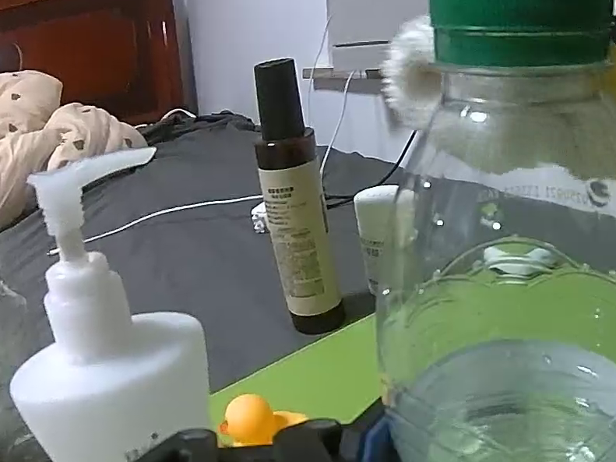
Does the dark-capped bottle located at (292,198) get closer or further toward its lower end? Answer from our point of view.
further
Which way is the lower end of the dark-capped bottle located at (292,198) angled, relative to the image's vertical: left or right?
right
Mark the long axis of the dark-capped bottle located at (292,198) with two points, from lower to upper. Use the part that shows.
(321,335) and (273,59)
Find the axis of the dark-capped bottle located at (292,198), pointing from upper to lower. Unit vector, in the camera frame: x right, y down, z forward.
x=0.18, y=0.93, z=0.31
